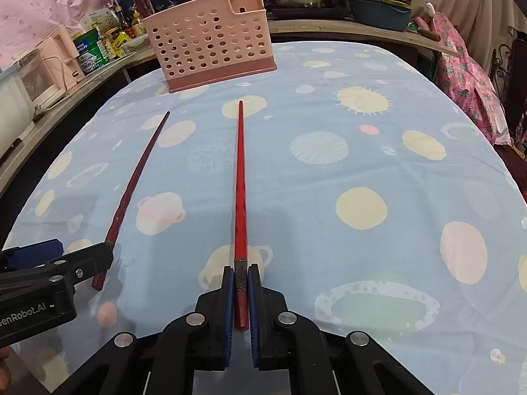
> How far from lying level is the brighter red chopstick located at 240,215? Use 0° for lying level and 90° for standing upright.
1 deg.
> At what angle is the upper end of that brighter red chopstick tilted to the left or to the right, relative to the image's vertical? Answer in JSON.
{"direction": "none", "degrees": 0}
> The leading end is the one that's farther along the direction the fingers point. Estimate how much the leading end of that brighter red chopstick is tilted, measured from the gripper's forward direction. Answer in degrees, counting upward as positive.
37
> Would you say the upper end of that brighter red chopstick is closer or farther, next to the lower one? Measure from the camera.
Farther.
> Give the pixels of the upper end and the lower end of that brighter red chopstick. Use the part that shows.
240,101 and 241,330
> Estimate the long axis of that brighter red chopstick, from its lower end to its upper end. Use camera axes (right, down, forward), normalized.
[-0.07, -0.73, 0.68]
